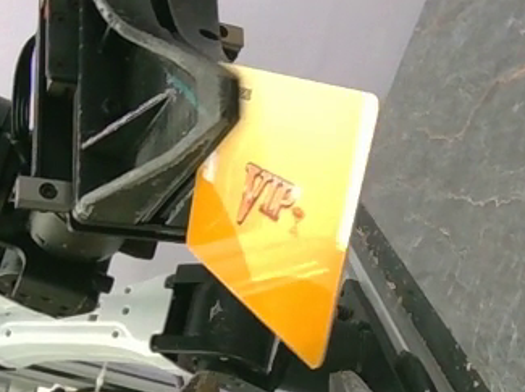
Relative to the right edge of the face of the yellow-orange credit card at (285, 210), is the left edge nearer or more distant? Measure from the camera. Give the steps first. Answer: Normal (right, down, forward): [-0.87, -0.13, -0.47]
Result: More distant.
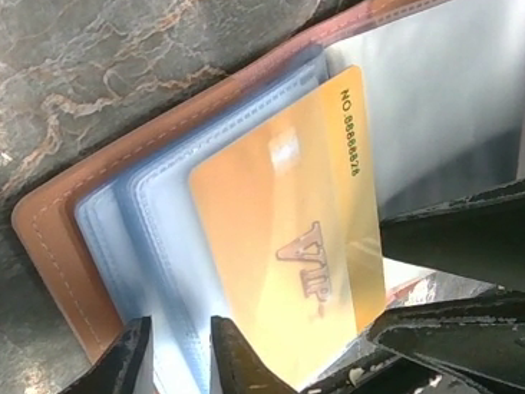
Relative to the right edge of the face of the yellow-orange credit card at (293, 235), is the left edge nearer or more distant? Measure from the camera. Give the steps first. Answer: Normal (right, down, forward): [0.65, 0.30, -0.70]
Result: Nearer.
